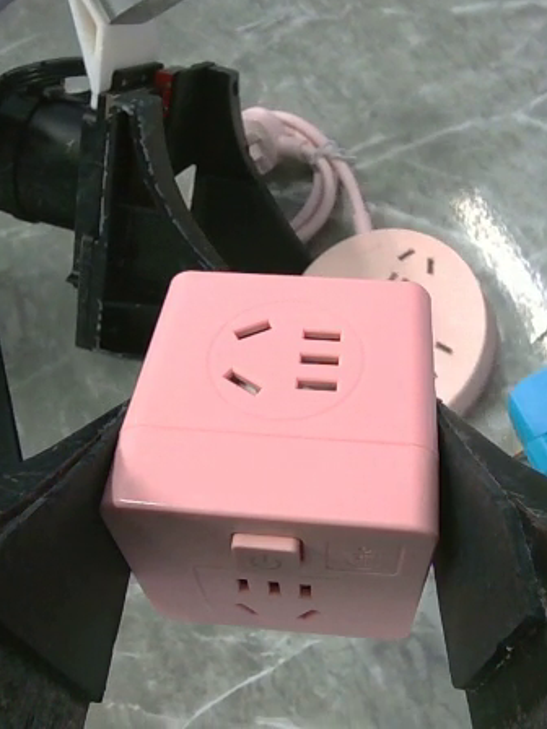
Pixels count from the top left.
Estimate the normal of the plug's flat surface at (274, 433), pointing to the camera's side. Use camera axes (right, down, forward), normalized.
(-0.08, -0.62, -0.78)
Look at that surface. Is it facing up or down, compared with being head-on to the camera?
up
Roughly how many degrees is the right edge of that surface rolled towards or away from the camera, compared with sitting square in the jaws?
2° towards
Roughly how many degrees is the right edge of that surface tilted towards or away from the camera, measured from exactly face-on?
5° towards
